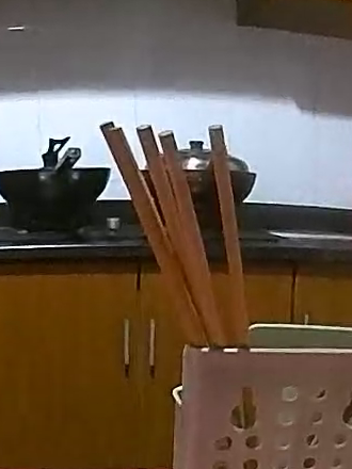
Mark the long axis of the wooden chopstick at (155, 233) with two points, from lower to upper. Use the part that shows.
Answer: (199, 346) and (108, 122)
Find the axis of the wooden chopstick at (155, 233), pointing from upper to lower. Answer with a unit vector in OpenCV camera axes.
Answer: [0.35, 0.91, 0.22]
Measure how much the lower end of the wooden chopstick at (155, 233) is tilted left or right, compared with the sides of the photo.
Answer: 22° right
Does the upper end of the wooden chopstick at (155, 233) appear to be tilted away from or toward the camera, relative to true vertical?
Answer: toward
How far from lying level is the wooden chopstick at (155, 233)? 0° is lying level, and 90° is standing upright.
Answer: 65°
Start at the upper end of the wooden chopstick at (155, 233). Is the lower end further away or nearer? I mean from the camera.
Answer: further away
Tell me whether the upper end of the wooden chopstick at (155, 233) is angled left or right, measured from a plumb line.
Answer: left
